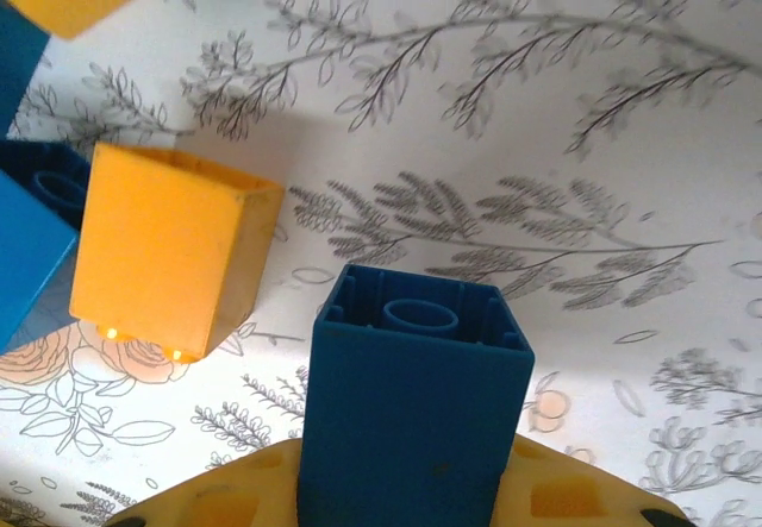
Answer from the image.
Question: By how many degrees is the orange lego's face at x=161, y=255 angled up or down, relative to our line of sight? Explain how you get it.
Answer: Normal (right, down, forward): [-0.03, 0.21, -0.98]
Result: 13 degrees down

